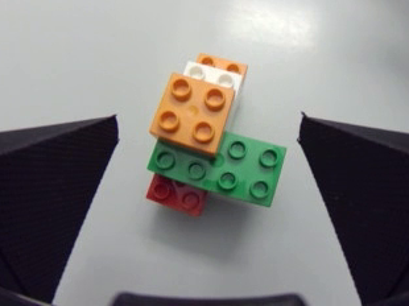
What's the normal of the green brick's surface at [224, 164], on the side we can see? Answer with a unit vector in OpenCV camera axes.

(-0.04, -0.16, -0.99)

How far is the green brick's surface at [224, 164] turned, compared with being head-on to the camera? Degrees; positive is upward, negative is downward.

7

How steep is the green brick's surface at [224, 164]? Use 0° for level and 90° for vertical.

1°

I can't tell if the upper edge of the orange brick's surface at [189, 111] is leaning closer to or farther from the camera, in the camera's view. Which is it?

farther from the camera

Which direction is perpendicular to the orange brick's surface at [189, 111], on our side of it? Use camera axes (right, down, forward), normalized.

(-0.04, -0.16, -0.99)

